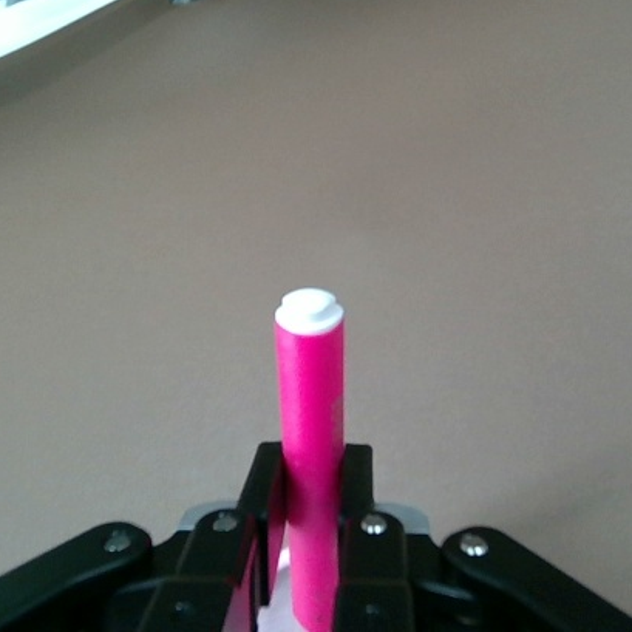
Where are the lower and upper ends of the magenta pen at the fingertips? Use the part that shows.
315,631 and 308,289
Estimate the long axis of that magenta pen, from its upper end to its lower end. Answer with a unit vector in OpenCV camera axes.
(0.01, 0.88, 0.47)
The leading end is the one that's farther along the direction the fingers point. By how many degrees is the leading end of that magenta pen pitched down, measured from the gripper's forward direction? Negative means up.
73
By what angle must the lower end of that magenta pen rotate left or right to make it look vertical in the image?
turn it 1 degree left
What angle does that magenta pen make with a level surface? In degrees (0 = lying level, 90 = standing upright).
48 degrees
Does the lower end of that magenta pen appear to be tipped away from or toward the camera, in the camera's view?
away from the camera
